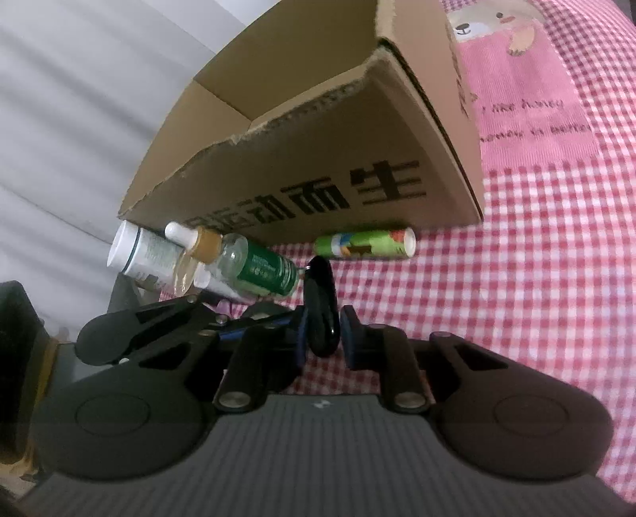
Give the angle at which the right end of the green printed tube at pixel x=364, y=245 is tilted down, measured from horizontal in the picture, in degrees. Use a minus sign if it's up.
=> -2
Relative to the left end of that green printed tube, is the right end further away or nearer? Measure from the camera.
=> nearer
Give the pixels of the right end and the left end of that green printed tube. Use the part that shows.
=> x=416, y=242 and x=312, y=247
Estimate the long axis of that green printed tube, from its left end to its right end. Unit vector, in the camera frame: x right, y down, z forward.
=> (0.74, -0.01, -0.67)
